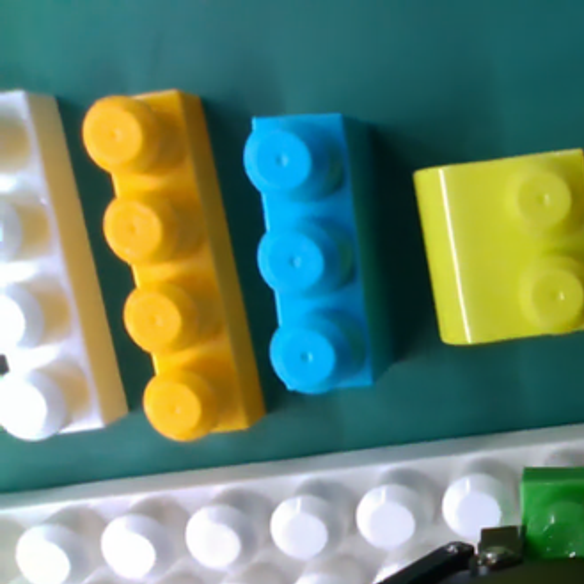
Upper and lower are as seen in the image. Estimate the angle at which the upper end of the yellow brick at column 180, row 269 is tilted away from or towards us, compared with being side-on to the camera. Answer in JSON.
{"direction": "towards", "degrees": 4}
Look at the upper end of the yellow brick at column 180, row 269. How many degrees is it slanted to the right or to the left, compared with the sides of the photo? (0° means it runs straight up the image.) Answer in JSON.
{"direction": "left", "degrees": 13}
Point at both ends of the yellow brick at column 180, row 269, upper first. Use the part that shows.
column 138, row 94 and column 219, row 434
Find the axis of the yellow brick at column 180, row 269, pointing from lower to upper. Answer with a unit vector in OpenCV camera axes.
x=-0.19, y=-0.98, z=-0.11
